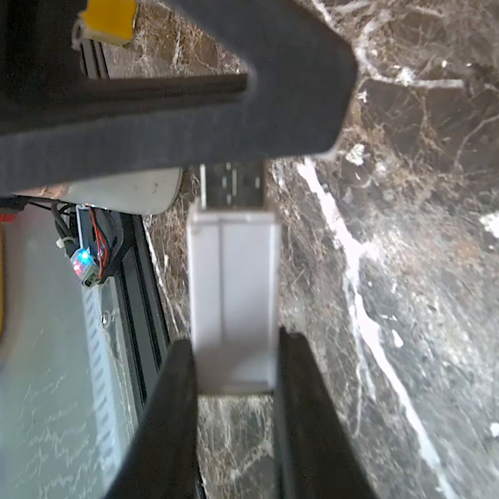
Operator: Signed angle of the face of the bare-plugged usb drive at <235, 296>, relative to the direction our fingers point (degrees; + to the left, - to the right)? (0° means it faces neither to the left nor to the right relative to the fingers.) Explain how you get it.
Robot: Normal (right, down, forward): [-0.04, 0.52, -0.86]
Fingers: [-0.01, -0.68, 0.73]
Result: 4
